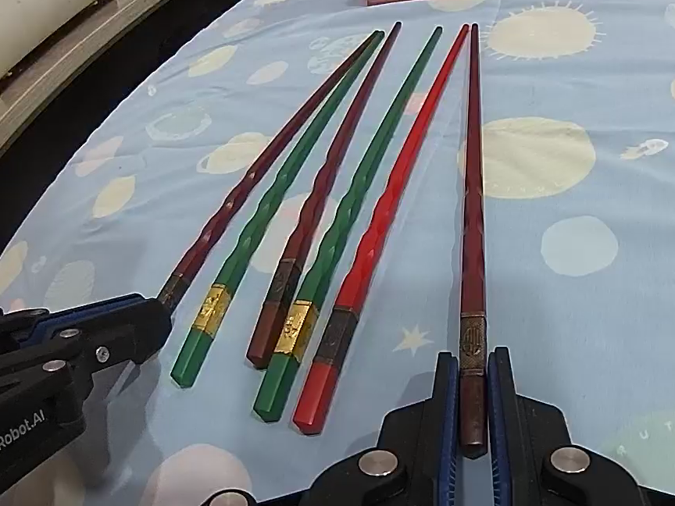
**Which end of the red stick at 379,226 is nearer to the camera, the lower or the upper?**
Lower

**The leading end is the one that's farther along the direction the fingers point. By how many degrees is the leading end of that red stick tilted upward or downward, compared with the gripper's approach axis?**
Up by 36 degrees

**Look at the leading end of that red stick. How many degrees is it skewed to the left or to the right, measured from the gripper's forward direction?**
Right by 12 degrees

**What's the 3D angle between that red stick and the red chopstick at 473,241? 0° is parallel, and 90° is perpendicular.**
10 degrees

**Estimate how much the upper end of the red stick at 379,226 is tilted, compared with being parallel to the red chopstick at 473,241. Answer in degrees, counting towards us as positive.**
4

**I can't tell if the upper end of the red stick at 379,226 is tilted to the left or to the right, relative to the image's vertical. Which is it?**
Right

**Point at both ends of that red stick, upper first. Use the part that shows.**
466,25 and 304,432

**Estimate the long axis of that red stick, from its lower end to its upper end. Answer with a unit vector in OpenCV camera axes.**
[0.34, -0.77, 0.54]

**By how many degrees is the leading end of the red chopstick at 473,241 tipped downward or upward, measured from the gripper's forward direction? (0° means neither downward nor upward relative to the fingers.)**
Up by 34 degrees

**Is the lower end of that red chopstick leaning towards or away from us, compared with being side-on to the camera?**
Towards

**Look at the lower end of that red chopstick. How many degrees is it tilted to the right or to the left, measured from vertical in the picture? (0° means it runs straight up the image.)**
0 degrees

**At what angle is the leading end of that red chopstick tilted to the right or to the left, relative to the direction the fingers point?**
0 degrees

